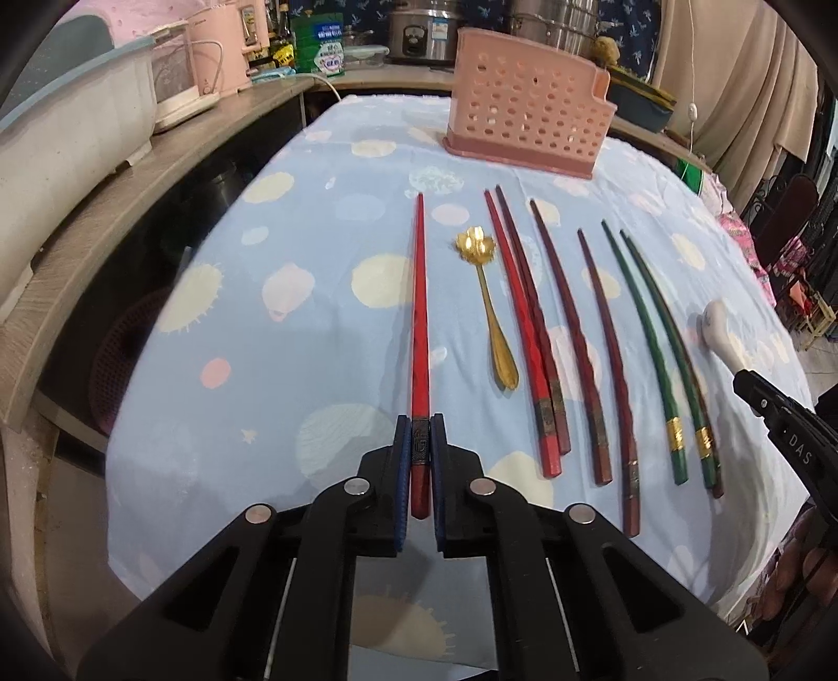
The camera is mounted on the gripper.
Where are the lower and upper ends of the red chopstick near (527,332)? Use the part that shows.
(553,477) and (485,190)
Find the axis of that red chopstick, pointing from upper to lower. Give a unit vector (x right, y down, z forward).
[0.01, 0.83, -0.56]
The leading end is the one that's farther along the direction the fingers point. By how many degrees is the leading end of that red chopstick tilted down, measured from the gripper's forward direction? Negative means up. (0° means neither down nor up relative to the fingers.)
-40
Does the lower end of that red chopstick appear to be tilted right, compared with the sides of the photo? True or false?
True.
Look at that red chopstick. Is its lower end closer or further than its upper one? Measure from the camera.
Closer.
